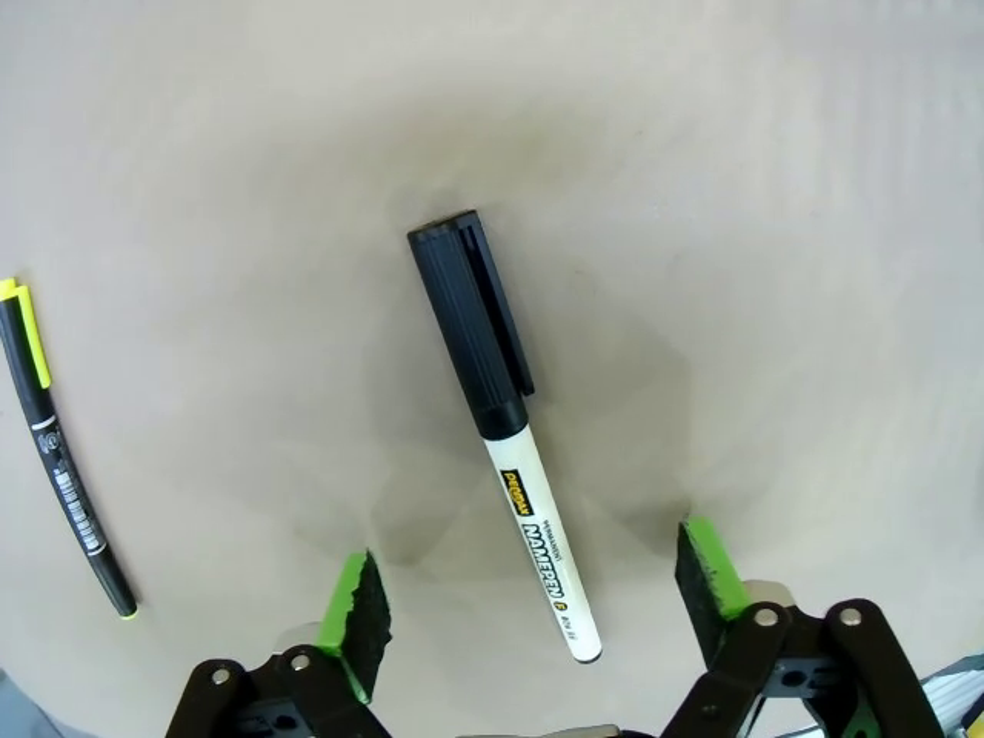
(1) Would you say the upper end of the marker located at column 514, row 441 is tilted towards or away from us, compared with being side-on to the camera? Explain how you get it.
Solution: Ends: upper column 440, row 220; lower column 587, row 663
Axis, lower to upper (right, down, forward): (-0.29, -0.88, -0.36)
Result: Towards.
